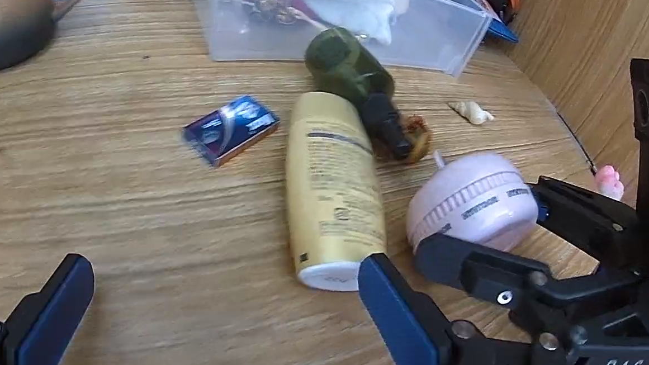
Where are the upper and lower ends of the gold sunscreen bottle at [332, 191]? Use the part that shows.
[324, 91] and [333, 291]
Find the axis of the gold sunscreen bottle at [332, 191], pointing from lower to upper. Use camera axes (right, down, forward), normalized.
(-0.03, -0.80, 0.61)
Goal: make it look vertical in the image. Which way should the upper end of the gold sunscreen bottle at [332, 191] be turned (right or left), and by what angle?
Turn it 3° right
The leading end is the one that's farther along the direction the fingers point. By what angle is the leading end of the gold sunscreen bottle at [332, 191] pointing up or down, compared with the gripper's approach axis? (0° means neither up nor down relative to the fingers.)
35° up
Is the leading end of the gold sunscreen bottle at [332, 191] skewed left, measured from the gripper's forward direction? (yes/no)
No
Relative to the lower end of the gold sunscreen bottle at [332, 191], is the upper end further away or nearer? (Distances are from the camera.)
Further away
